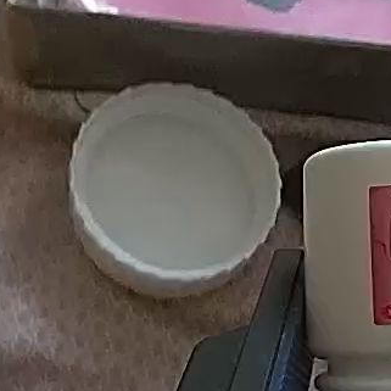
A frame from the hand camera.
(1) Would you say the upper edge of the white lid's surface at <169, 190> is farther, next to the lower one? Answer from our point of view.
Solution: Yes.
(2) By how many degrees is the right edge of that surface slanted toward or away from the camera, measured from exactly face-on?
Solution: Away by 6°.
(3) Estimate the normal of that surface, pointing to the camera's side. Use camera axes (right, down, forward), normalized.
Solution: (0.13, -0.38, -0.92)
